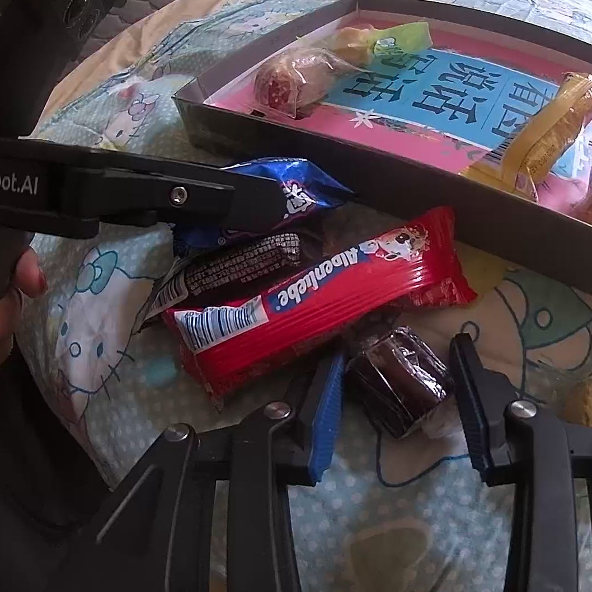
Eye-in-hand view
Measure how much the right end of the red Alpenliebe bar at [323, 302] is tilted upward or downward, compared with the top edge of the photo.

25° upward

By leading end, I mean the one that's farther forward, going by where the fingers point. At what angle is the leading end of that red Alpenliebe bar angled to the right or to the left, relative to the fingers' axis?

61° to the right

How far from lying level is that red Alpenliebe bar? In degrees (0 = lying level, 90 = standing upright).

6°

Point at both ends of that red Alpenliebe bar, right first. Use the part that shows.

[463, 235] and [184, 366]

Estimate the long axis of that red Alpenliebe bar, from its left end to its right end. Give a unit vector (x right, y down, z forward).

x=0.91, y=-0.42, z=0.06

